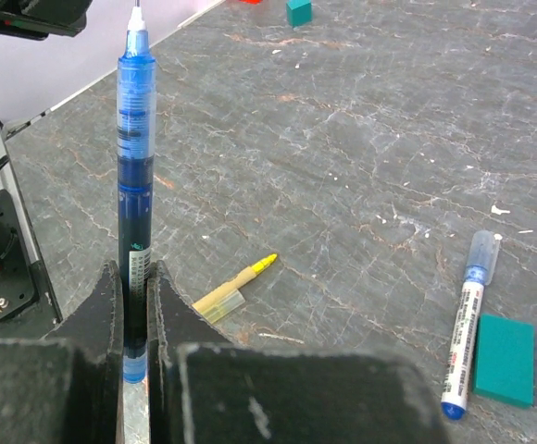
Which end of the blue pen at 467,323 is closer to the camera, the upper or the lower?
The lower end

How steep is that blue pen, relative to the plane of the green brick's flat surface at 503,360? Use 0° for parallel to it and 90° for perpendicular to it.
2 degrees

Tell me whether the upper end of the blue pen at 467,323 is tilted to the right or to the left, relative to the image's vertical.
To the right

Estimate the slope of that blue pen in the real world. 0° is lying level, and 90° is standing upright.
1 degree

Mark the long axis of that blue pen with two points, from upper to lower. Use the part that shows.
485,230 and 449,418

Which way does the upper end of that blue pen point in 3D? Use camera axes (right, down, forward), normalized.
(0.35, -0.78, 0.52)

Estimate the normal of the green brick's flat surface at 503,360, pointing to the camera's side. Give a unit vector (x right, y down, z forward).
(-0.16, -0.57, -0.80)

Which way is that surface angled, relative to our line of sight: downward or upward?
Upward

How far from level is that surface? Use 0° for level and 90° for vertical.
2 degrees

